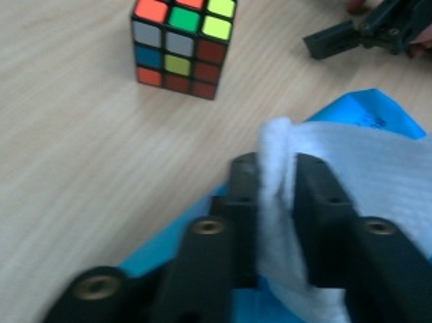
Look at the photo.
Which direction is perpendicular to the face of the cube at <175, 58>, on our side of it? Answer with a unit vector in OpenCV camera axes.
[-0.15, 0.88, -0.44]
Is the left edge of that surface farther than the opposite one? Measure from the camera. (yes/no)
yes
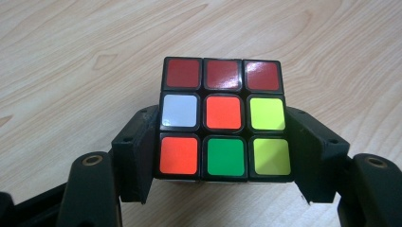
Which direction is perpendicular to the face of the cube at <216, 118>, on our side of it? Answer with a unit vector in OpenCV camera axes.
[0.01, -0.33, -0.94]
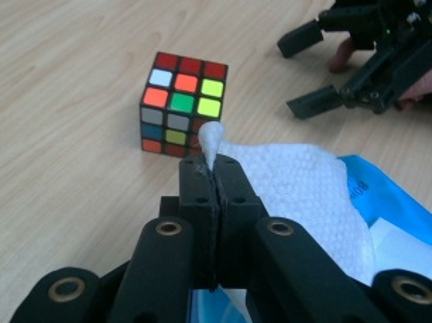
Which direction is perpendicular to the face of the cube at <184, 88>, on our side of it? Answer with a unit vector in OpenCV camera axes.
[0.17, -0.50, -0.85]
